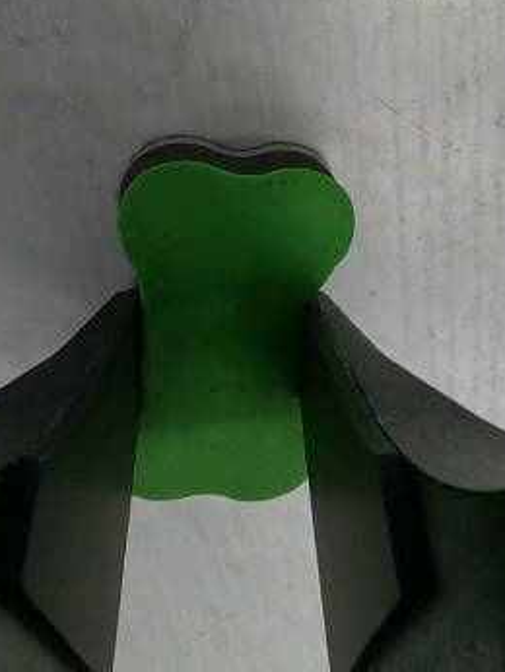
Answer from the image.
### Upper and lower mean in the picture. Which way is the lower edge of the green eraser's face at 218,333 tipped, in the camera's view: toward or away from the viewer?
Away.

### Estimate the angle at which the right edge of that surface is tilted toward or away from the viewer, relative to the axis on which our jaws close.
3 degrees away.

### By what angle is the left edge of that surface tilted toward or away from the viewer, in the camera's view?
2 degrees toward.

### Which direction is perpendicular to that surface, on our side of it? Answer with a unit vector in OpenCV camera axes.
(0.08, 0.52, -0.85)

